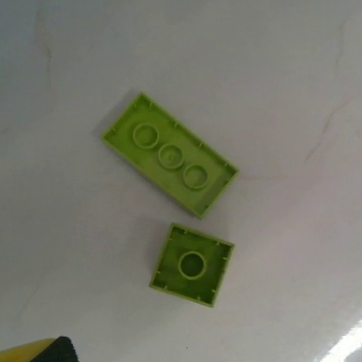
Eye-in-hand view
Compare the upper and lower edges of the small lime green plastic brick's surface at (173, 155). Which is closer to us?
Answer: lower
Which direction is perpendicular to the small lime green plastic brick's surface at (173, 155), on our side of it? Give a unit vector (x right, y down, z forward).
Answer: x=-0.05, y=-0.16, z=-0.99
